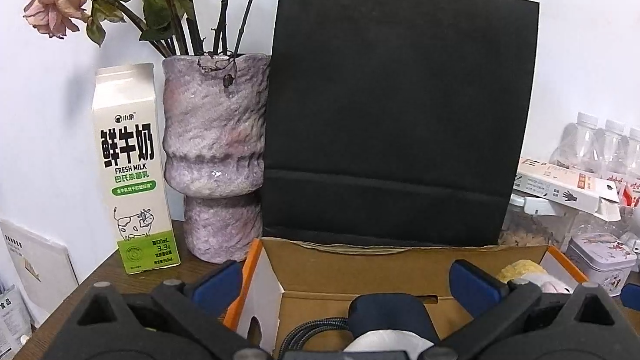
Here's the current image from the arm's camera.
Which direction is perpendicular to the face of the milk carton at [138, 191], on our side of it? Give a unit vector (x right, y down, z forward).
[0.49, 0.32, -0.81]

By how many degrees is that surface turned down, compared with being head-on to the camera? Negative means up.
20

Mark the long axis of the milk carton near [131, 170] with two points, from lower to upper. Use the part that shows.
[156, 271] and [120, 65]

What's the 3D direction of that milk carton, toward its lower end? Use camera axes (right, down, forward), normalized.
[0.01, 0.94, 0.34]

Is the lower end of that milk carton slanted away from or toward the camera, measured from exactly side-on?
away from the camera

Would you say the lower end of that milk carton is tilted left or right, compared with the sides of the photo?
right

